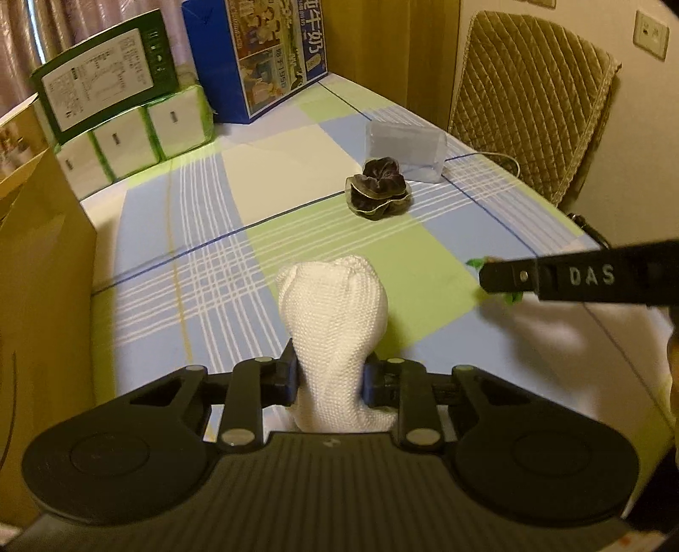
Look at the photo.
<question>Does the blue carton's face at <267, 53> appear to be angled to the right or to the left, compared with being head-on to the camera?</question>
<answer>right</answer>
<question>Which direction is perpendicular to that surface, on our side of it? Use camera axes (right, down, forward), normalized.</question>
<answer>(0.90, 0.30, -0.31)</answer>
